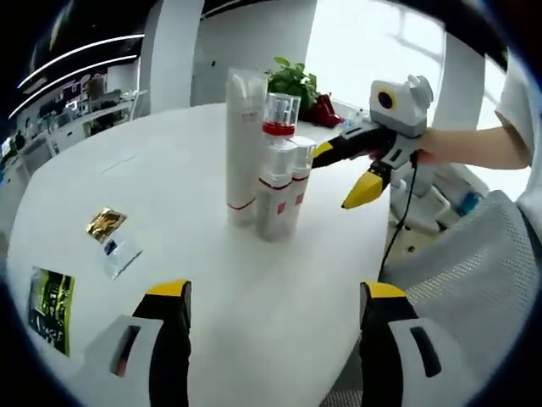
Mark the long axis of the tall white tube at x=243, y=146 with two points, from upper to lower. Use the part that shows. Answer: x=249, y=69 and x=242, y=225
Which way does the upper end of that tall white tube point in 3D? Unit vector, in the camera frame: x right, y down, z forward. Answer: [0.10, -0.81, -0.58]
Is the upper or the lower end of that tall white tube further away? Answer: the lower end
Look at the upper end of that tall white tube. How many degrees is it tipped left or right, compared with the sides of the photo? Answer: right by 2°
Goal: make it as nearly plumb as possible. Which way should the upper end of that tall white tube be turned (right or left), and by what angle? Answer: turn it right by 2°
